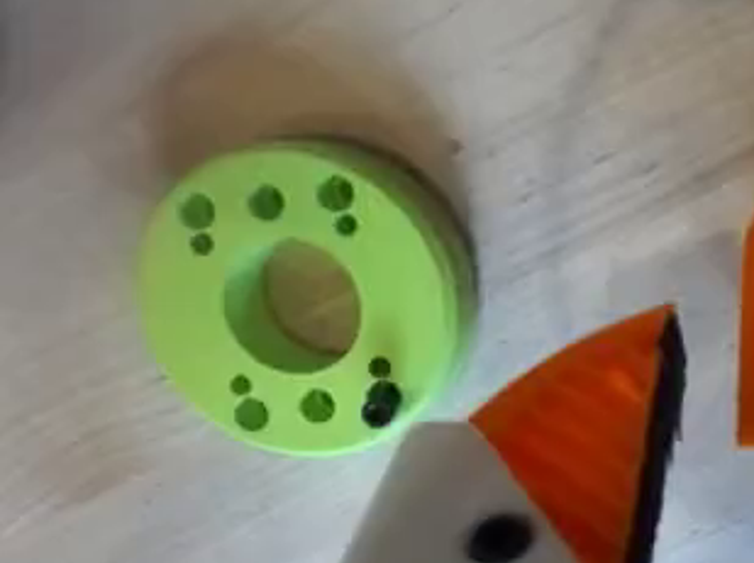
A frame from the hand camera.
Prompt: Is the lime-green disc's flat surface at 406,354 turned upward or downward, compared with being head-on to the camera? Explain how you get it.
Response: Normal (right, down, forward): [-0.45, 0.11, -0.89]
Result: Down

